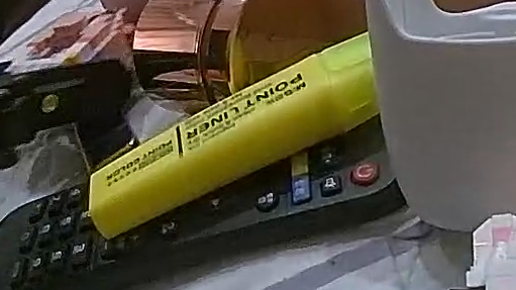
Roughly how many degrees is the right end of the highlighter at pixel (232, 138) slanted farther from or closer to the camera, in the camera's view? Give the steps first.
Ends: right (380, 66); left (91, 217)
Axis, left to right (right, down, forward): x=0.90, y=-0.43, z=-0.10
Result: closer by 8°

